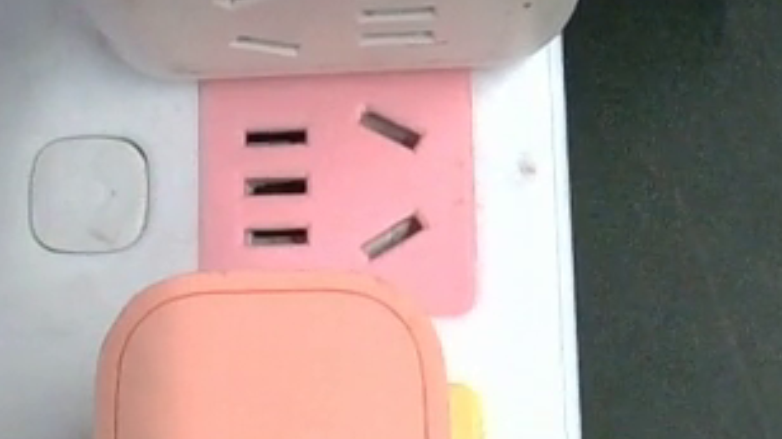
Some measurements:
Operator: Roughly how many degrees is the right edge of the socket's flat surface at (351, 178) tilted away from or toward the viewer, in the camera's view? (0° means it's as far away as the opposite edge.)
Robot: 3° toward
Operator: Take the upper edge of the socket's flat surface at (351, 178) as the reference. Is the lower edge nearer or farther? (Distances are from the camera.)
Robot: nearer
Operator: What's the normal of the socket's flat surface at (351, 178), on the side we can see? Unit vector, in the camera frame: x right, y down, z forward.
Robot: (-0.01, -0.22, -0.98)
